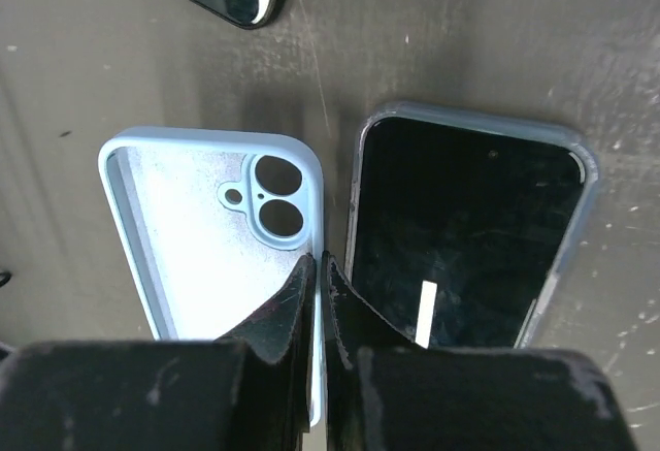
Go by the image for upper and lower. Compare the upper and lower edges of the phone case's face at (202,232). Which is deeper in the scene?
Lower.
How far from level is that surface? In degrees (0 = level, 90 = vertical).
14 degrees.
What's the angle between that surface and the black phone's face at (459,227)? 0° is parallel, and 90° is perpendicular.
15 degrees.
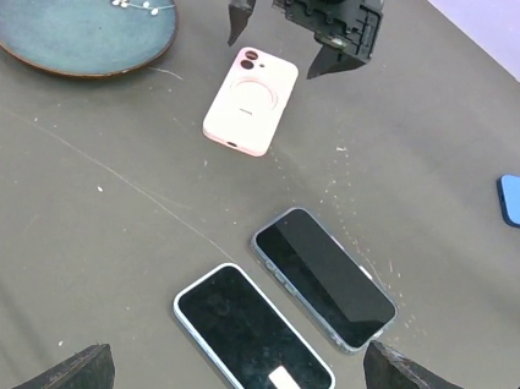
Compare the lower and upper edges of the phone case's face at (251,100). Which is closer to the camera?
Lower.
